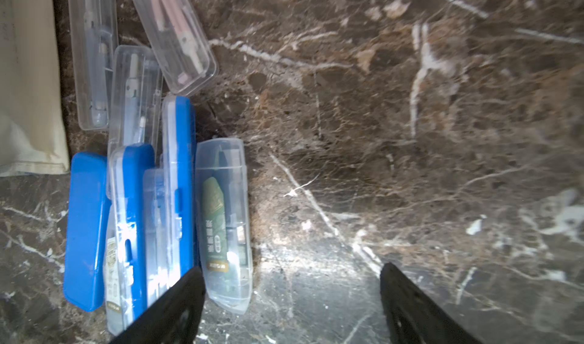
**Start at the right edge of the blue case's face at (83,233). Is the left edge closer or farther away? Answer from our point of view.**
farther away

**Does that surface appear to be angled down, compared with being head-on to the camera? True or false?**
true

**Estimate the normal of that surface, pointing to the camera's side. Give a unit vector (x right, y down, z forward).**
(-0.22, 0.11, -0.97)

